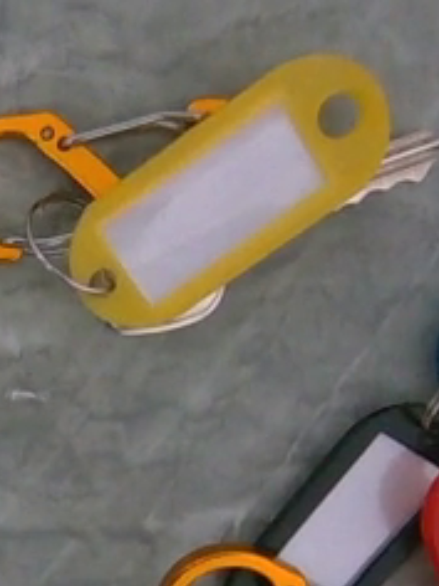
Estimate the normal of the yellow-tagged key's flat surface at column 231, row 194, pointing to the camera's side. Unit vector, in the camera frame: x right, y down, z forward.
(0.29, -0.02, -0.96)

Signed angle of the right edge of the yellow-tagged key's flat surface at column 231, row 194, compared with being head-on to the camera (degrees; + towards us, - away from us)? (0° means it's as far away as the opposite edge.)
-17

